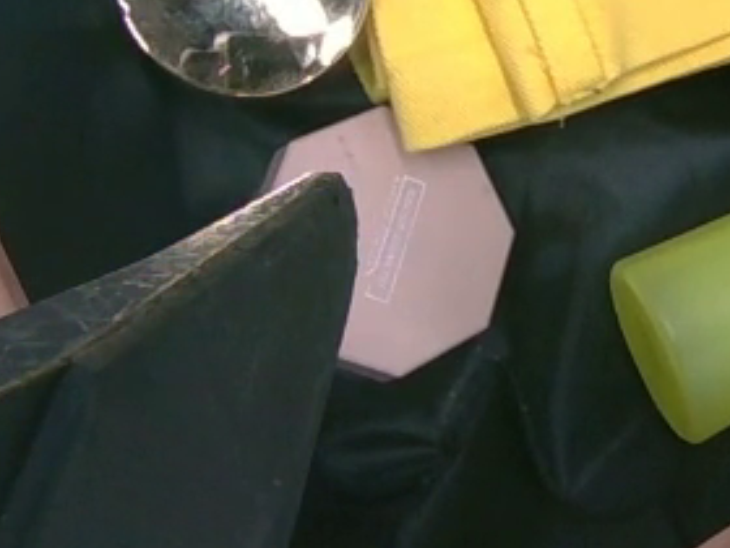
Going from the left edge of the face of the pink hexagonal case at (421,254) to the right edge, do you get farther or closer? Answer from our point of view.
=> Farther
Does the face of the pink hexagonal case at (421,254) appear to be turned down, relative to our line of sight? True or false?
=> False
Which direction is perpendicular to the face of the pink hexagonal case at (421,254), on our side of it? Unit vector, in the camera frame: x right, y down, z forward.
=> [0.32, -0.13, -0.94]
